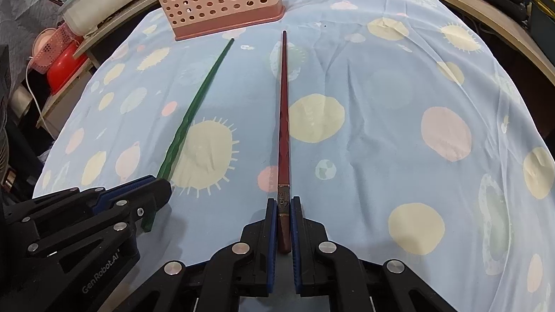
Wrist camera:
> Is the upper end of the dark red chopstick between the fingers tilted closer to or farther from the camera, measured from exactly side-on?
Farther
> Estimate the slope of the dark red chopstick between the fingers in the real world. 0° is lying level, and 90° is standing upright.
2 degrees
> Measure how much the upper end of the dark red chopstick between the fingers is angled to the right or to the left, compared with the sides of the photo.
0 degrees
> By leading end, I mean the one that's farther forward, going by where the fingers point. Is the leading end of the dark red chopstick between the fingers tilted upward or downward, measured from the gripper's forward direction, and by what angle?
Up by 41 degrees
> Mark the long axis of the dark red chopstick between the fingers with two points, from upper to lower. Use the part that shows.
(284, 30) and (283, 253)
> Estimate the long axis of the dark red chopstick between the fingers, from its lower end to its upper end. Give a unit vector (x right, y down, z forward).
(0.02, -0.84, 0.55)
